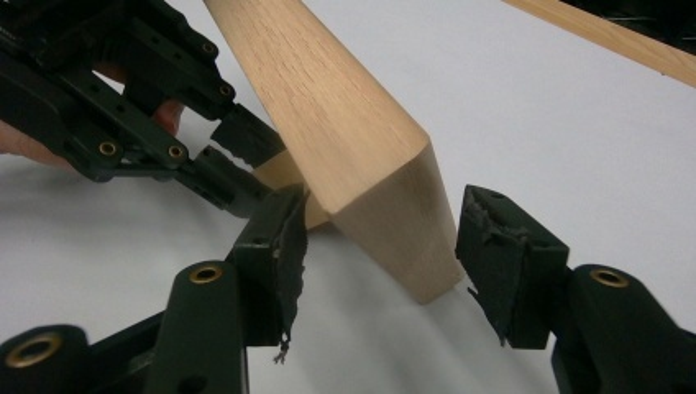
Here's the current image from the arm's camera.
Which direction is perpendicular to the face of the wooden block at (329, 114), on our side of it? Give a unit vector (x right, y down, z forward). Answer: (-0.29, -0.39, -0.87)
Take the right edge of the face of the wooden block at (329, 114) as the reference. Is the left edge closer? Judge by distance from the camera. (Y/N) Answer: N
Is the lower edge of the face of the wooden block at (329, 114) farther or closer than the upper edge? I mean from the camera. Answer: closer
